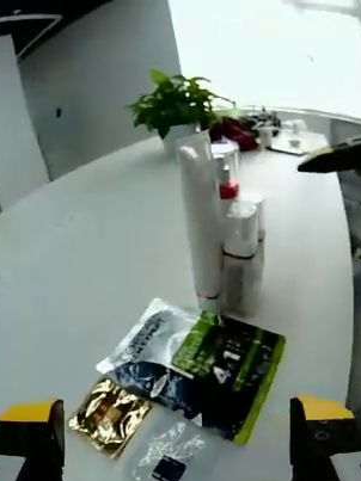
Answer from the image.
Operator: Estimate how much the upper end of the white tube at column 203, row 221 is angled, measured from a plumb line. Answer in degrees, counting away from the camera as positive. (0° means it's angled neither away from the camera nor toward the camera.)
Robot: 1
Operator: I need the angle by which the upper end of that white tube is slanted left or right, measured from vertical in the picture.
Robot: Left by 6 deg
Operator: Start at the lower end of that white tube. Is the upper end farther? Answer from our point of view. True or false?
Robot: False
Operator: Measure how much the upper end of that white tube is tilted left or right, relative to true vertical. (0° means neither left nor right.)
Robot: Right by 1 deg
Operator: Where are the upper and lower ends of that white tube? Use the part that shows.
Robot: column 192, row 132 and column 210, row 311
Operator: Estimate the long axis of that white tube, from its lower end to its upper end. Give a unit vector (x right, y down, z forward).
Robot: x=-0.13, y=-0.85, z=-0.50
